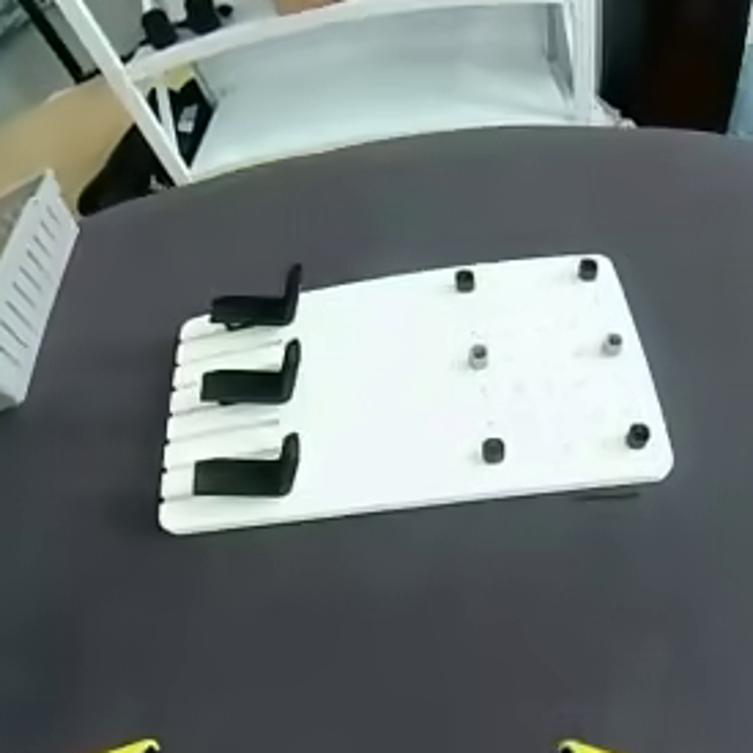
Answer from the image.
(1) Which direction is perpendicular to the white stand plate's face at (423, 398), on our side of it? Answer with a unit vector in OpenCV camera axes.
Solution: x=-0.20, y=-0.53, z=-0.82
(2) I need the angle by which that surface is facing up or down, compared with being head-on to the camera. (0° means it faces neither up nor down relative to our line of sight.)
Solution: 30 degrees up.
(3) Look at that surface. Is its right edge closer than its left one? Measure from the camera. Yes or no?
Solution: Yes.
